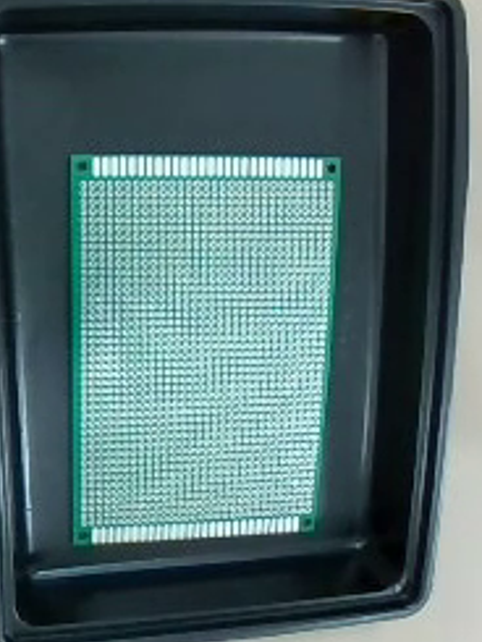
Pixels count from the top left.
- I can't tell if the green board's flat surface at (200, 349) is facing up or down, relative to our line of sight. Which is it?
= down
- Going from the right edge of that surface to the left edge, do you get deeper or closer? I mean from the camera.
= closer
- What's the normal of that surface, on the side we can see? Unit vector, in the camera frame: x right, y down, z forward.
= (0.27, 0.24, -0.93)
